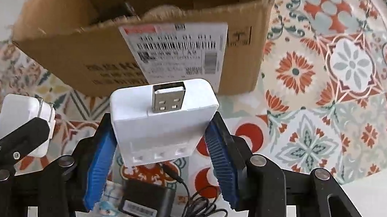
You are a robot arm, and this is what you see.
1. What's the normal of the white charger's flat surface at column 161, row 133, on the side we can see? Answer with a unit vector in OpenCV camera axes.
[0.24, 0.83, -0.50]
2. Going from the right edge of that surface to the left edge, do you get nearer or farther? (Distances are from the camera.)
nearer
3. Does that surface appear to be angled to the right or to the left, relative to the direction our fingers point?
right
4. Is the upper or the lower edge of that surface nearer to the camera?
upper
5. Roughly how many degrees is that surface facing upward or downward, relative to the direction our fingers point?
31° down
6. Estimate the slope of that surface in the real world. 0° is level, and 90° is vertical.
79°
